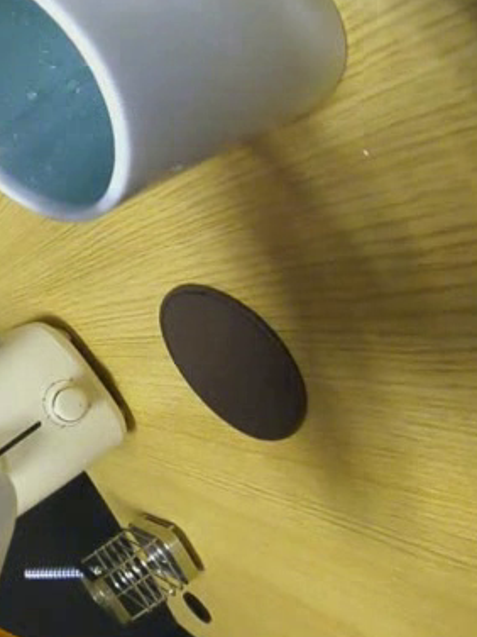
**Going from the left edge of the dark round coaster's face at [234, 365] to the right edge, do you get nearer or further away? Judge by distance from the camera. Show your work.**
Normal (right, down, forward): [-0.60, 0.51, -0.61]
Result: nearer

